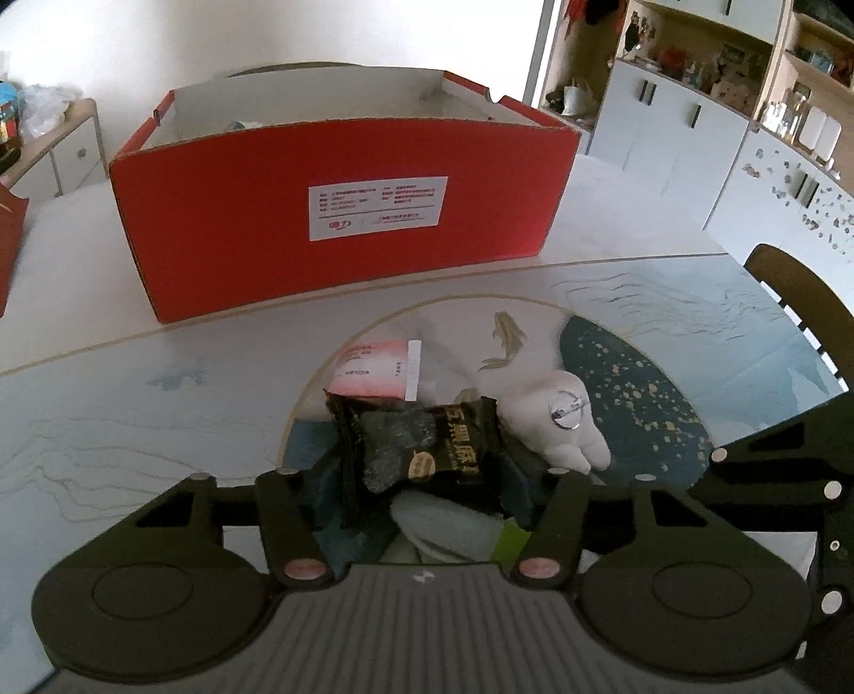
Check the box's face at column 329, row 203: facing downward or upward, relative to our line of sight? Down.
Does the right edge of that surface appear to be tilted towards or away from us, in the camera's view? Away.
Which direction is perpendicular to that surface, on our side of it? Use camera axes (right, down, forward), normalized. (0.38, 0.74, -0.55)
